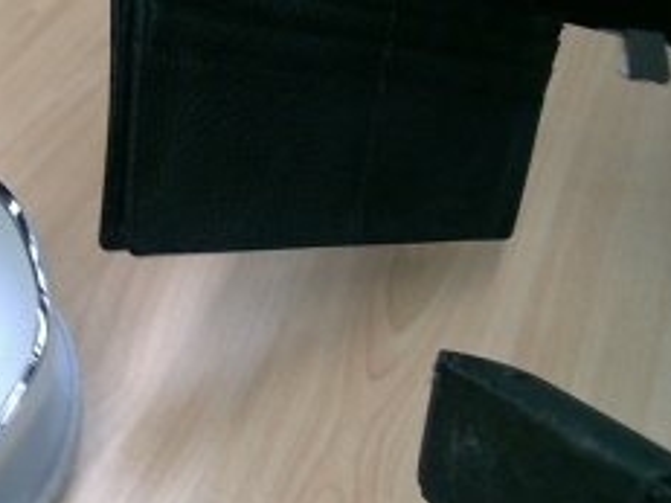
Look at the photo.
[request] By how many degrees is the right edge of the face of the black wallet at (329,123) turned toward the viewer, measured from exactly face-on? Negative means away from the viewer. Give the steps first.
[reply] Normal (right, down, forward): [0.71, 0.19, -0.68]
Result: -45
